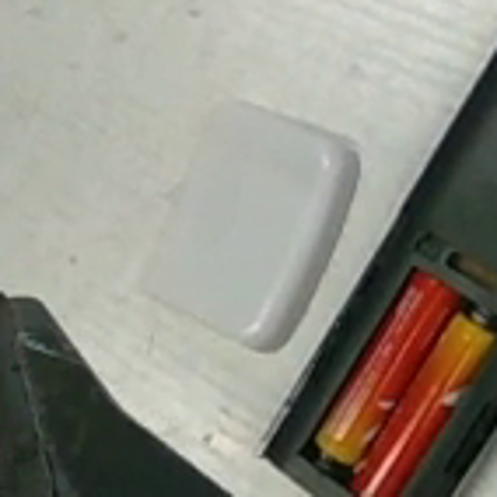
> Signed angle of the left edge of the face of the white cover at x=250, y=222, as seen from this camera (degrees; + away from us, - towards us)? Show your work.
Normal (right, down, forward): x=-0.42, y=-0.10, z=-0.90
Result: 25
